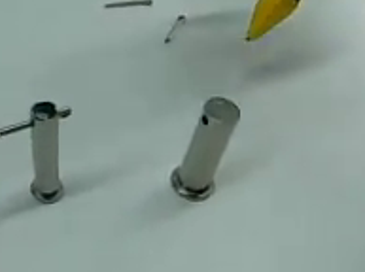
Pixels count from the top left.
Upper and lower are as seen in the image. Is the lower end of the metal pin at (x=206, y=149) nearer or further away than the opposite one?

further away

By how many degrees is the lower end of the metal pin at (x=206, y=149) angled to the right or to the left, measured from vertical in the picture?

22° to the left

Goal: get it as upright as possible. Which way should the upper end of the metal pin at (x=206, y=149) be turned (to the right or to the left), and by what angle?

0°

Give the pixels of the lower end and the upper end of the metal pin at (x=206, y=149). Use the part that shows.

(x=185, y=199) and (x=226, y=99)

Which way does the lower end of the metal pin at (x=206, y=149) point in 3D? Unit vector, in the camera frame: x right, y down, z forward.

x=-0.23, y=0.67, z=0.70

